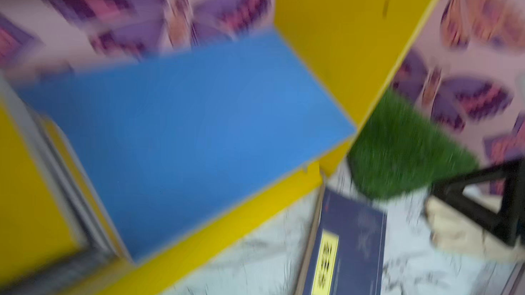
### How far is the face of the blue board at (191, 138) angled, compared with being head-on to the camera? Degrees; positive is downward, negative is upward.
-36

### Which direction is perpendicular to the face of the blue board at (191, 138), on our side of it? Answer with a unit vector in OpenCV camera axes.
[0.09, -0.57, -0.82]

